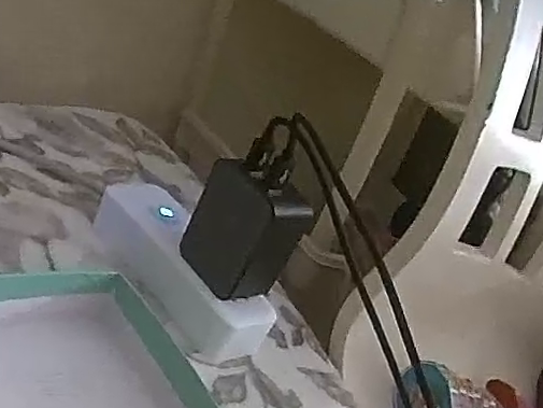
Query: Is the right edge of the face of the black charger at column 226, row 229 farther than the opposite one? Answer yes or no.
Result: no
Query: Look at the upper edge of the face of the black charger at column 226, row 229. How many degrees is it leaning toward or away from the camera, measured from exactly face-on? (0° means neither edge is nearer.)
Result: 8 deg toward
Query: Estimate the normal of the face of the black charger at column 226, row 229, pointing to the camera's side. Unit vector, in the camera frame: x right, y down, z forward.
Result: [-0.56, 0.07, -0.82]
